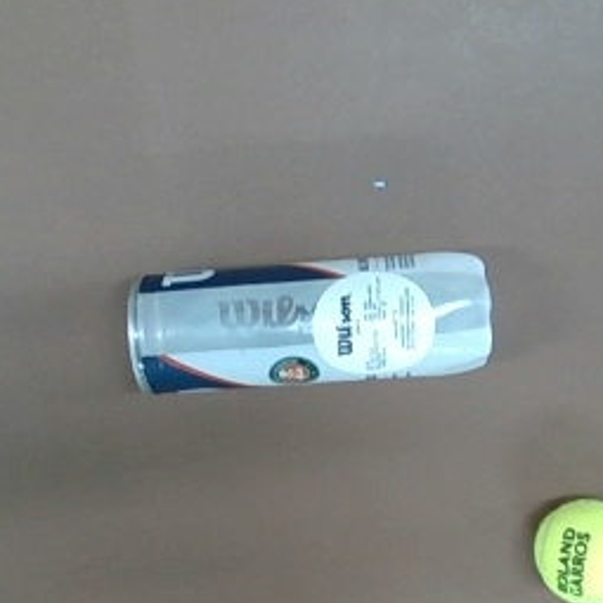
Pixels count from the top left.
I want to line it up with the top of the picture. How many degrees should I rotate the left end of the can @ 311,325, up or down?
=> turn it 4 deg up
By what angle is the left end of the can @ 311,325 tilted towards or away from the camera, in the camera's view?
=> 2 deg away from the camera
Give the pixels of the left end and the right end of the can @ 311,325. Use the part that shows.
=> 129,339 and 491,311
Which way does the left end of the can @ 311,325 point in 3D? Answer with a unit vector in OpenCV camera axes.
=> x=-1.00, y=0.08, z=0.05
